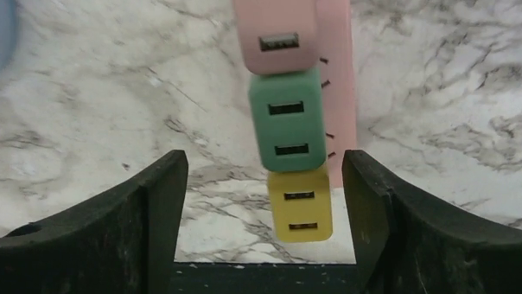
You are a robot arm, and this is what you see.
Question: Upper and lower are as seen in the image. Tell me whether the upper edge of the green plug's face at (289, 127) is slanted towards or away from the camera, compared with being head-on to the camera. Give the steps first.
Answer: Normal (right, down, forward): x=-0.08, y=0.58, z=-0.81
Result: towards

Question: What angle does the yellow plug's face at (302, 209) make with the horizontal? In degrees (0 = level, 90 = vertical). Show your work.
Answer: Normal (right, down, forward): x=-0.06, y=0.57, z=-0.82
Up: x=-0.06, y=0.58, z=-0.81
Result: 0 degrees

